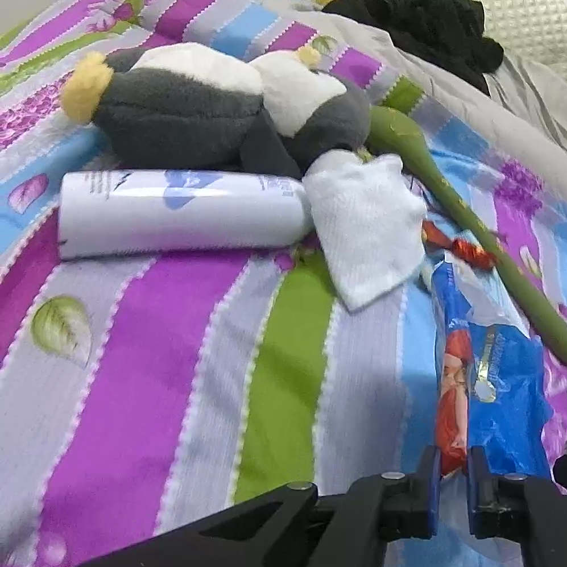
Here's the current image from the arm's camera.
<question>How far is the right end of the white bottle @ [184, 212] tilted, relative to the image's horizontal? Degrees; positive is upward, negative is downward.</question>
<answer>0</answer>
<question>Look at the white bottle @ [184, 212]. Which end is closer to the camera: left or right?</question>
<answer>left</answer>
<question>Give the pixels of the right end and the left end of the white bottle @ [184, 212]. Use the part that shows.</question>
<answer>[313, 218] and [58, 216]</answer>
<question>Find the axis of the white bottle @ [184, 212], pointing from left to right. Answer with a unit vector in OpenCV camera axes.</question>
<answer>(0.88, -0.02, 0.47)</answer>
